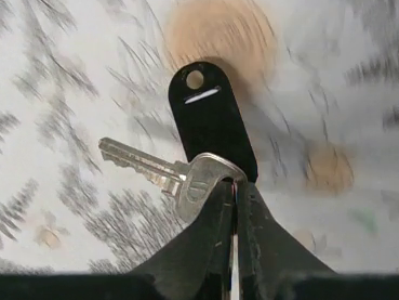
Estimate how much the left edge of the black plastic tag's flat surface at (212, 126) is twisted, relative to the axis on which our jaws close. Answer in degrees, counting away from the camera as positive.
10
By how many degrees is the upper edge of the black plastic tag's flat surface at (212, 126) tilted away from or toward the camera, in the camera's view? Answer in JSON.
{"direction": "toward", "degrees": 6}
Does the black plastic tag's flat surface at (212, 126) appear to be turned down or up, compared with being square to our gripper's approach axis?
up
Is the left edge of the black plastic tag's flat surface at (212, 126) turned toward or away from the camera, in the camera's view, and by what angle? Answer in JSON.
{"direction": "away", "degrees": 14}
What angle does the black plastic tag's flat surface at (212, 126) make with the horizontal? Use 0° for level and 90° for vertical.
12°
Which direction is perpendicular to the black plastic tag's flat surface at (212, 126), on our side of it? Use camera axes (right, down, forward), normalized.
x=-0.26, y=0.16, z=-0.95
